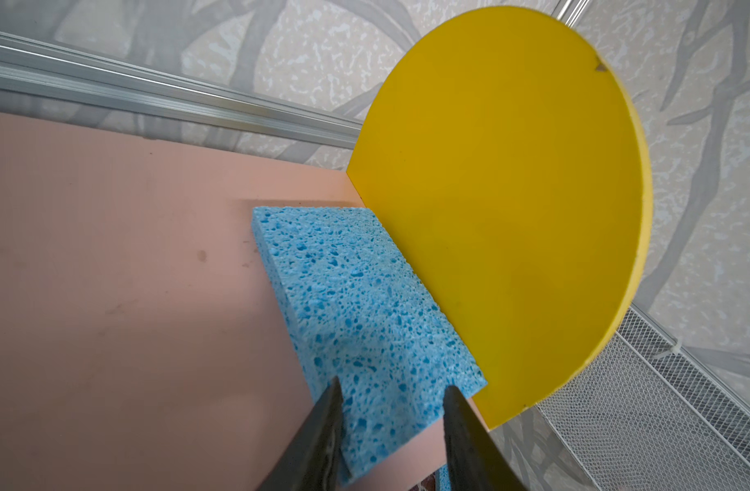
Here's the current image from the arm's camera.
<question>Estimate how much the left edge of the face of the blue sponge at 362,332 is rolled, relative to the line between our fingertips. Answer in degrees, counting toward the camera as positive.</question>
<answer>23</answer>
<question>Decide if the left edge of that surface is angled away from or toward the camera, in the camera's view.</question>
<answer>Toward.</answer>
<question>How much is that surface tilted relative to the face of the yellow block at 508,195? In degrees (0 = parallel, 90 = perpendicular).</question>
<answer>88°.</answer>
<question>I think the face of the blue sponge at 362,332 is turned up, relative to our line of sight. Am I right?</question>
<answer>Yep.</answer>
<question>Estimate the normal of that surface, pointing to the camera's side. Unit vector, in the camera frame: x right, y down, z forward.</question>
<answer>(0.36, -0.69, -0.63)</answer>
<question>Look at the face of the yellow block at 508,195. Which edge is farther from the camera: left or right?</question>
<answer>Left.</answer>
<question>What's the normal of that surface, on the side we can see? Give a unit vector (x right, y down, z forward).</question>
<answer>(-0.83, 0.01, -0.55)</answer>
